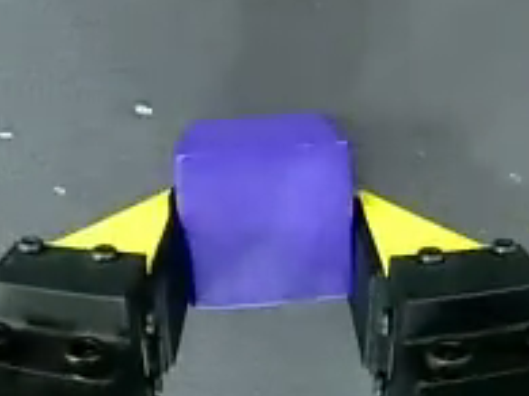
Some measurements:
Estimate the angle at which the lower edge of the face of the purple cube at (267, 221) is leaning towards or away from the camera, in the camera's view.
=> away from the camera by 22 degrees
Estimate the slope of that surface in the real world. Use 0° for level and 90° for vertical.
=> 1 degree
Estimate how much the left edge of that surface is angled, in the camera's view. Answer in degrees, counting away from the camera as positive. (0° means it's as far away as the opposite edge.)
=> -5
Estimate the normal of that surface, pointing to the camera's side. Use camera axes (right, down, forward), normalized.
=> [0.07, 0.34, -0.94]
